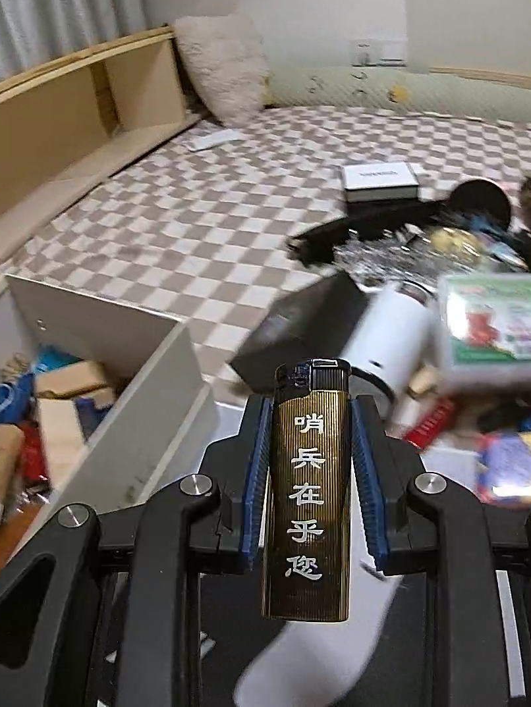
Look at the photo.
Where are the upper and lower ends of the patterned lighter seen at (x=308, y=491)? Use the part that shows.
(x=313, y=359) and (x=303, y=621)
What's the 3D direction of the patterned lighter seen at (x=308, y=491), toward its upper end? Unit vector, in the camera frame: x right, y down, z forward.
(0.09, -0.91, 0.41)
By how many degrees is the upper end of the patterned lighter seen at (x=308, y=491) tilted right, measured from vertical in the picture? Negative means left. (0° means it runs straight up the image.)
2
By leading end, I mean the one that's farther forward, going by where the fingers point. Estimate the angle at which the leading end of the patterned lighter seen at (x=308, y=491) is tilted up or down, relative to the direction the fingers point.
44 deg up.
